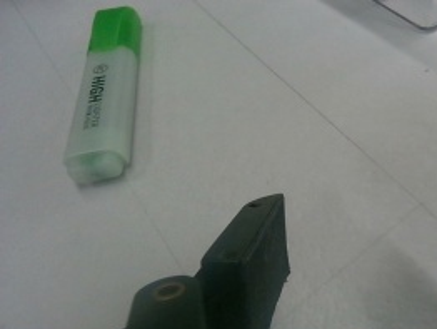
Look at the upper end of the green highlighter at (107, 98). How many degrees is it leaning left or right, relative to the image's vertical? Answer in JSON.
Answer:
{"direction": "right", "degrees": 8}
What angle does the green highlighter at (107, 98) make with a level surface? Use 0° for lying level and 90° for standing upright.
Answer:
1°
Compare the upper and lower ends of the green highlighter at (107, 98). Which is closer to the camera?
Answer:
Lower
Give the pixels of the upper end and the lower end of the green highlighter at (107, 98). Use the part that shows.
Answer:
(121, 4) and (94, 186)
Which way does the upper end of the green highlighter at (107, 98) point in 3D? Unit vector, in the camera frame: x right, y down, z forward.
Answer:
(-0.03, -0.80, 0.60)
